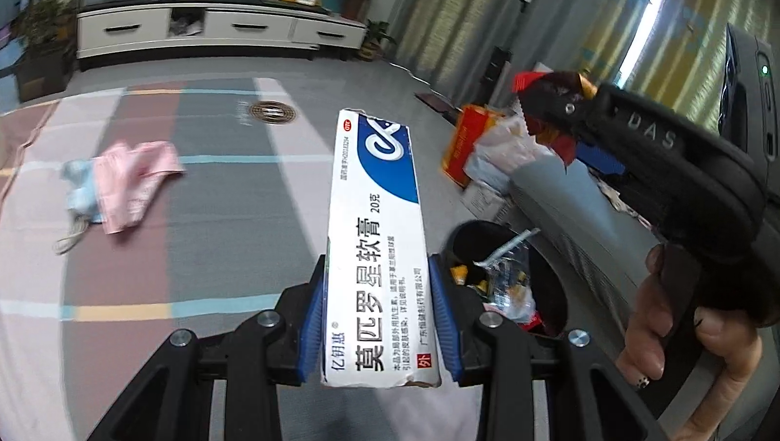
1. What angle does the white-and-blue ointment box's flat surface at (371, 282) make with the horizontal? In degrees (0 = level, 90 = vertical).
14 degrees
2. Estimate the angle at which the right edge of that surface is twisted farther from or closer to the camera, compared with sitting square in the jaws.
13 degrees farther from the camera
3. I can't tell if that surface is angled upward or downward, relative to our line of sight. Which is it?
upward
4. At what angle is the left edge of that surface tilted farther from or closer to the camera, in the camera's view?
13 degrees closer to the camera
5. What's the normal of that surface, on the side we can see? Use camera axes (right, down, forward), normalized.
x=0.27, y=-0.52, z=-0.81
